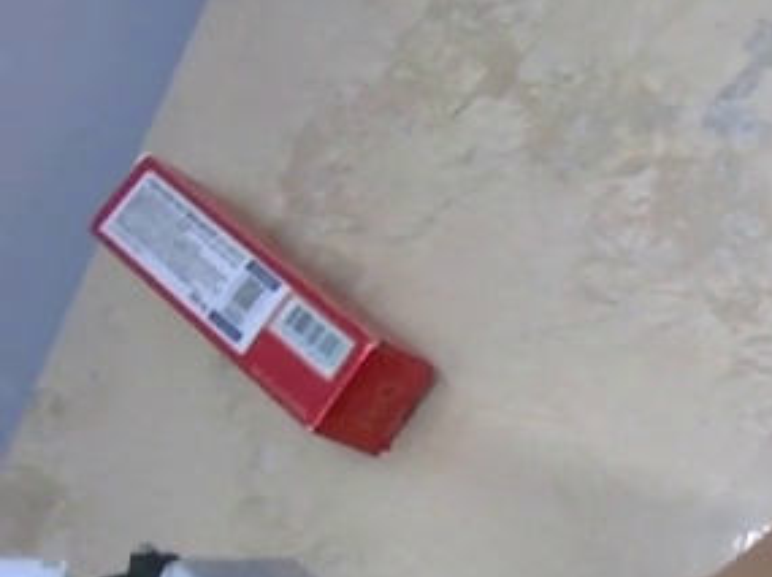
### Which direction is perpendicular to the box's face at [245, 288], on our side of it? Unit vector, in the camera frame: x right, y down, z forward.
[-0.61, -0.43, -0.66]

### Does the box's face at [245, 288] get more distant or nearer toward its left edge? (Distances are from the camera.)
More distant.

